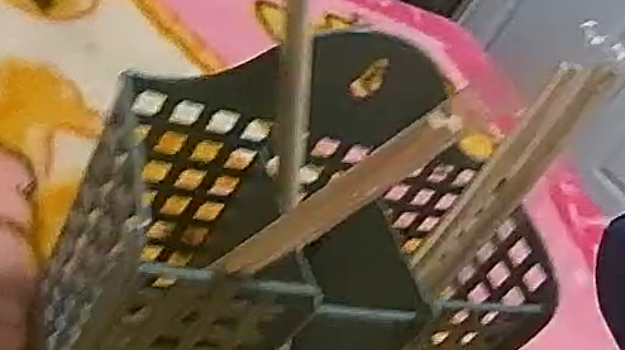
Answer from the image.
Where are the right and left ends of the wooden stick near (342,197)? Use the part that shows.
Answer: (463,112) and (219,277)
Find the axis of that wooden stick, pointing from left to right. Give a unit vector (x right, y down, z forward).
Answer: x=0.62, y=-0.45, z=-0.64
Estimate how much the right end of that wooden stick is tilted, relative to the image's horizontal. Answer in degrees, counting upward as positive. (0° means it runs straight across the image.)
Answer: 34
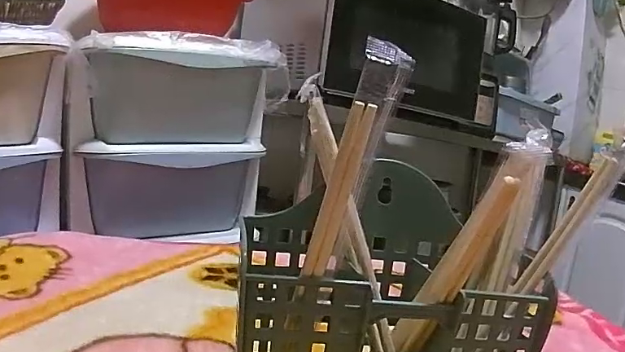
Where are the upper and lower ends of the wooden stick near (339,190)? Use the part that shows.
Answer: (366,102) and (311,278)
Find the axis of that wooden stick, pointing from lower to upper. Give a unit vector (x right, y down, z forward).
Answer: x=0.26, y=-0.91, z=-0.32
